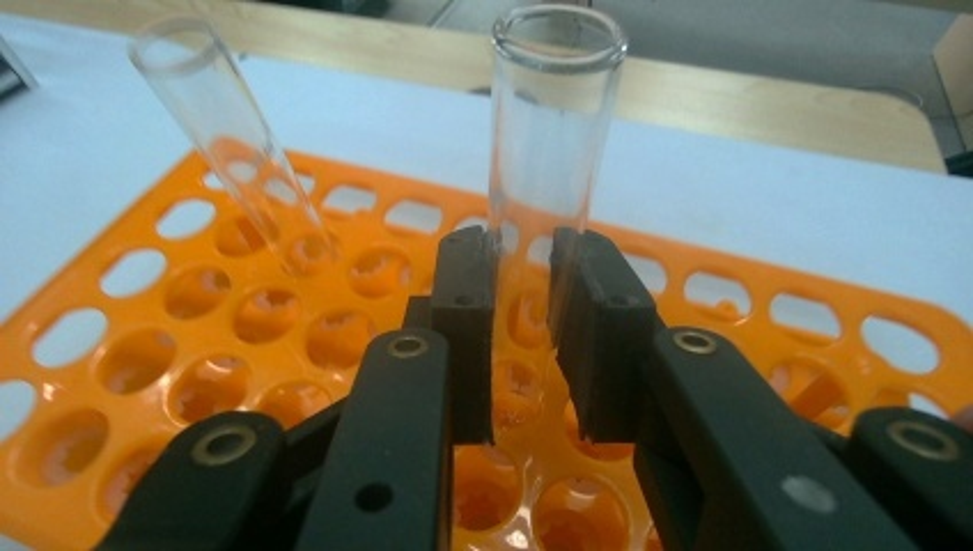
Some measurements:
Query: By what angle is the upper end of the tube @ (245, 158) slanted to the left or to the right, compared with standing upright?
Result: 5° left
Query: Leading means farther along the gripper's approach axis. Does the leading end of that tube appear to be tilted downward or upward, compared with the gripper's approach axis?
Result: Down
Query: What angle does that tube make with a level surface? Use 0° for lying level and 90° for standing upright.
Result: 82°
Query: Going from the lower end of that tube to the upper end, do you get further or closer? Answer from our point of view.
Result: Closer
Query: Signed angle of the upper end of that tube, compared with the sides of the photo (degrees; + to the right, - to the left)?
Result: -33
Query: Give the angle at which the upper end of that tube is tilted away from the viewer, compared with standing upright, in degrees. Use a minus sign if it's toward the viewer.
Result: -6
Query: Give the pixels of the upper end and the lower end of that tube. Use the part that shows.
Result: (157, 21) and (316, 269)
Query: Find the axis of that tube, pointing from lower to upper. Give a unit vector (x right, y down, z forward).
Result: (-0.03, -0.49, -0.87)
